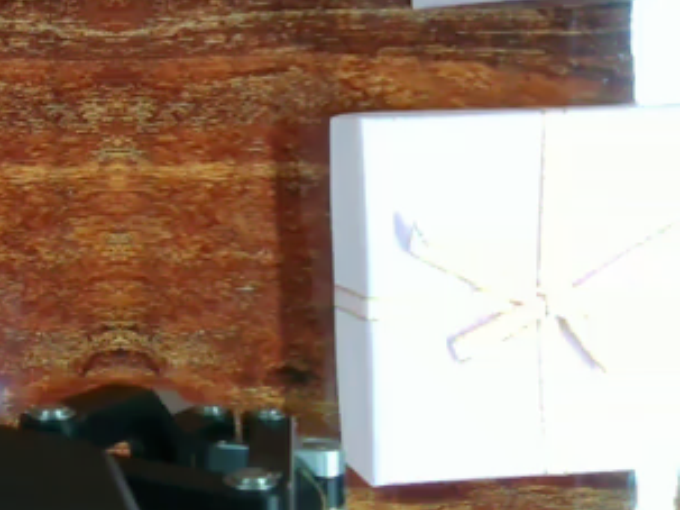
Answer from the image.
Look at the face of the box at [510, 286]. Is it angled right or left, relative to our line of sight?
Right.
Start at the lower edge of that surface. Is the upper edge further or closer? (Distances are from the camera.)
Closer.
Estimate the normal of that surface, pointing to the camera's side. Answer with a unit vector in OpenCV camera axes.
x=0.36, y=0.12, z=-0.93
